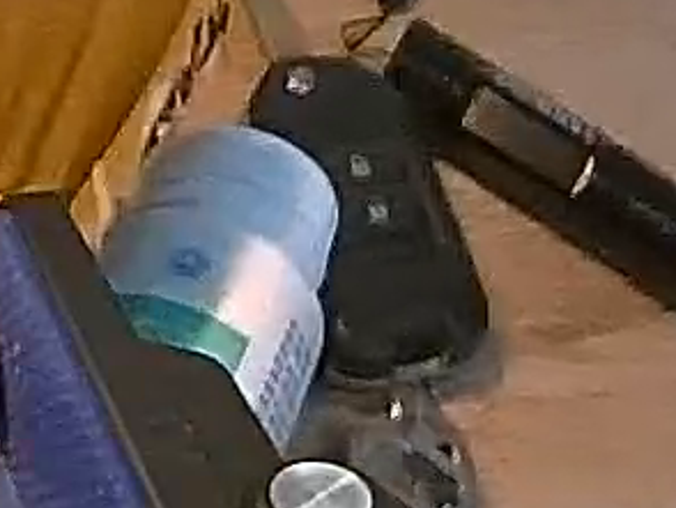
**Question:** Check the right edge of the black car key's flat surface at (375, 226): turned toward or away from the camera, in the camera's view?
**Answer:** Away

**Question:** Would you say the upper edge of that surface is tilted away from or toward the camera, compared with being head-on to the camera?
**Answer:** Away

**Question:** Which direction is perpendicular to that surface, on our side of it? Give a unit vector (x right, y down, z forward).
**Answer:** x=0.42, y=-0.51, z=-0.76

